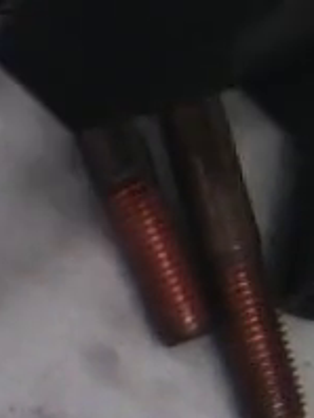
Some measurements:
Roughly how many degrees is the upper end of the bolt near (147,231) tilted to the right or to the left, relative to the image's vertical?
left by 22 deg
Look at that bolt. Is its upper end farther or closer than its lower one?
farther
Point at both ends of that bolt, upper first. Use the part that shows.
(104,121) and (191,339)
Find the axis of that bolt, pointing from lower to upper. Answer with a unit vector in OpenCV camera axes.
(-0.38, -0.91, 0.16)
